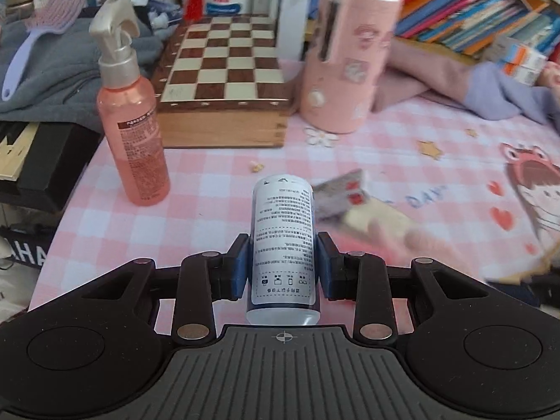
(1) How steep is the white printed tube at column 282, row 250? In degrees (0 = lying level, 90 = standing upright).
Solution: 3 degrees
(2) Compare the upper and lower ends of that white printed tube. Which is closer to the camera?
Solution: the lower end
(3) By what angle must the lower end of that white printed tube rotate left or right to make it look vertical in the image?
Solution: turn it left by 1 degree
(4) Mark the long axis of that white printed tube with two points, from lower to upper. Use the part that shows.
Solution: column 284, row 325 and column 280, row 174
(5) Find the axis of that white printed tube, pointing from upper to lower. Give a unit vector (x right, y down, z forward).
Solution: (0.01, 0.84, -0.55)
